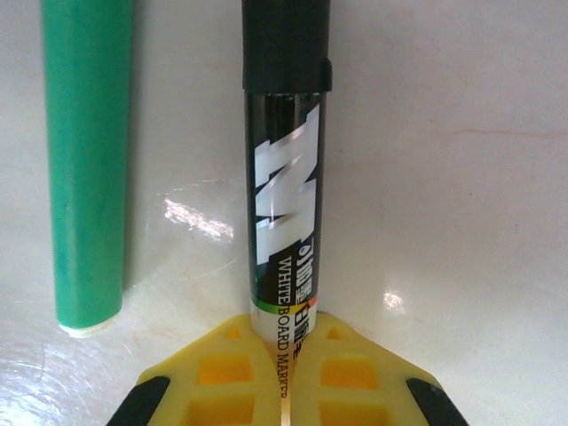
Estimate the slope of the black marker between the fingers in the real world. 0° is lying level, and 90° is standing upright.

2°.

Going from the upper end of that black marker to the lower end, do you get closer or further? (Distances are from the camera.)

Further.

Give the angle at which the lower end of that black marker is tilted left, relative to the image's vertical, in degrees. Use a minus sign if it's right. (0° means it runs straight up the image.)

0

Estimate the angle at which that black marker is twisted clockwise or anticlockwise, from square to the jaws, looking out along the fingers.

0°.

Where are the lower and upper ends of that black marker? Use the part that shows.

(284, 397) and (285, 0)

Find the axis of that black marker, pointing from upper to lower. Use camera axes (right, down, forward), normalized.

x=0.00, y=0.94, z=0.33

